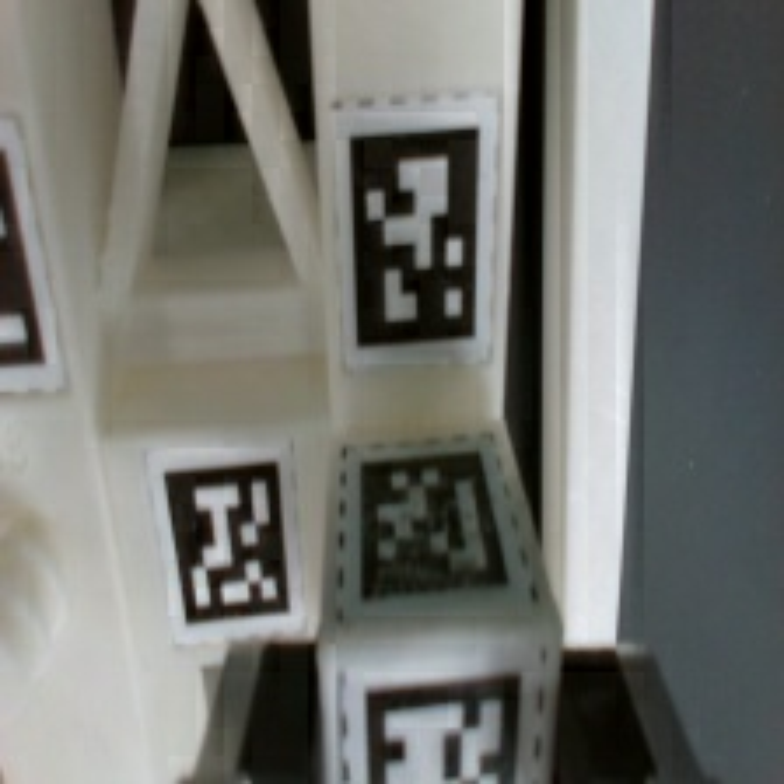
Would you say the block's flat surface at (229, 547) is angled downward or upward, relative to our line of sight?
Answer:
downward
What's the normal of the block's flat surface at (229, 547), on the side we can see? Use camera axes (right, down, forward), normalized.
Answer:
x=0.02, y=0.50, z=-0.87
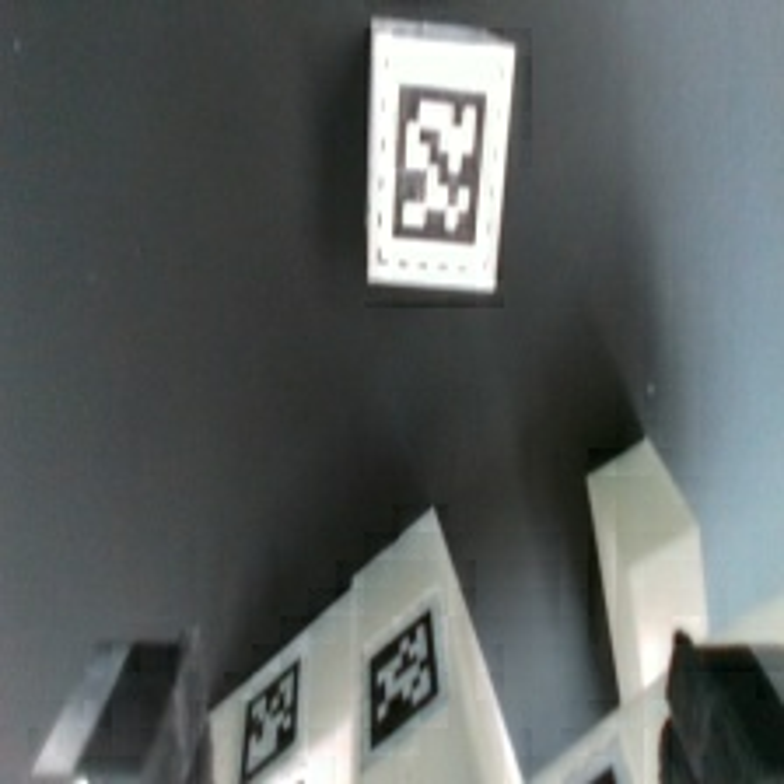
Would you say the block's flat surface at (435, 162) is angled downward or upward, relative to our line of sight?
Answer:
downward
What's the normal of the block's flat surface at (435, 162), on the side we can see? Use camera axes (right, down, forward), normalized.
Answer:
x=0.06, y=0.39, z=-0.92
